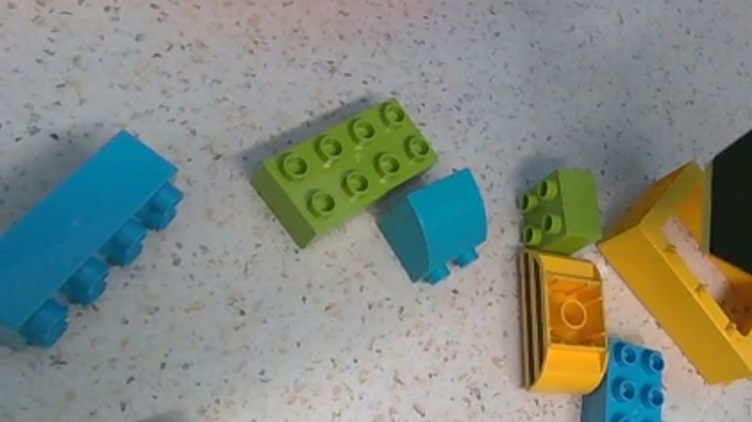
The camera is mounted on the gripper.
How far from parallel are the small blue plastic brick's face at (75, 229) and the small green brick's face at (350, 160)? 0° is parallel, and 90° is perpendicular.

1 degree

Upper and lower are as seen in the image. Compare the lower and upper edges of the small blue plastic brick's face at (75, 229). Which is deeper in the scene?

the upper edge

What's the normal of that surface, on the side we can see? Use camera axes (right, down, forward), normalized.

[0.35, -0.35, -0.87]

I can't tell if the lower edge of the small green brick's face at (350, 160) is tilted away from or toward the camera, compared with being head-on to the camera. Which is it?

toward the camera

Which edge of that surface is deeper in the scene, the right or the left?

the right edge

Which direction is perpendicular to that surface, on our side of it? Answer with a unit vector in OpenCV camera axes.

[0.35, -0.34, -0.87]

